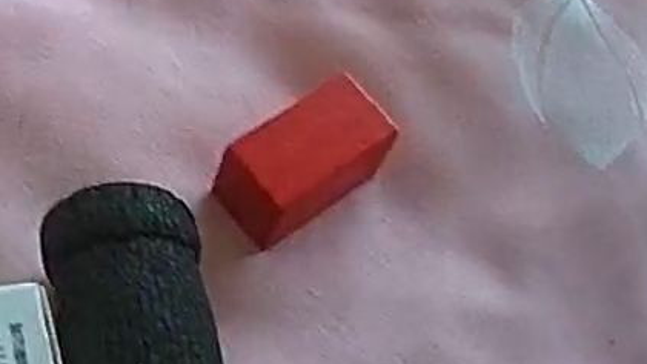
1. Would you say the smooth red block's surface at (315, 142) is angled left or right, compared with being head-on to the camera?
Right
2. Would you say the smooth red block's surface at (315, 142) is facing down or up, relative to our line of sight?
Up
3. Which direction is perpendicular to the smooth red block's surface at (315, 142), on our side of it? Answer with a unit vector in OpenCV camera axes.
x=0.29, y=-0.48, z=-0.83
